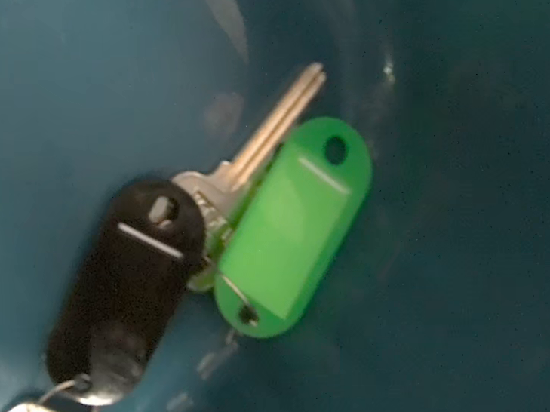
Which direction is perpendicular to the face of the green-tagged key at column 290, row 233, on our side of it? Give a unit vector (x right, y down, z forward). [0.43, 0.05, -0.90]
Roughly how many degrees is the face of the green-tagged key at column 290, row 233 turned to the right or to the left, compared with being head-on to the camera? 27 degrees right
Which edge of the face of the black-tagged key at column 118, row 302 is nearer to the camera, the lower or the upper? upper
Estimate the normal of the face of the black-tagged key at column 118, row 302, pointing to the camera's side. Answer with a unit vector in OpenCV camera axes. [0.36, 0.24, -0.90]
